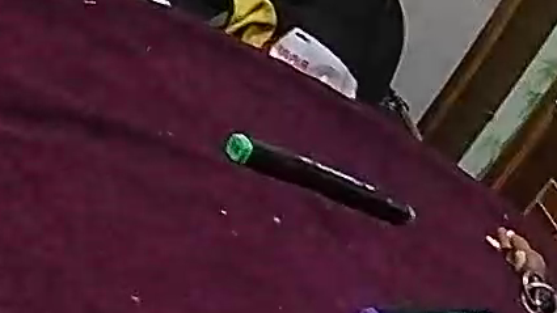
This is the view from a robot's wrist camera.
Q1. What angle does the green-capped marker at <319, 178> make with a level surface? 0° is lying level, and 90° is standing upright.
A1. 1 degree

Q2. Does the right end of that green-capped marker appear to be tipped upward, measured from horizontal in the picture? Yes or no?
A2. no

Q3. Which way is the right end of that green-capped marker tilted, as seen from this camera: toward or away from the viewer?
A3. away from the viewer

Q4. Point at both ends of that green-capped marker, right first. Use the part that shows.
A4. <413, 219> and <223, 142>

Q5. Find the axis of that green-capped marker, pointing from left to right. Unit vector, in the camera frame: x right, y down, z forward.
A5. [0.70, 0.23, 0.67]

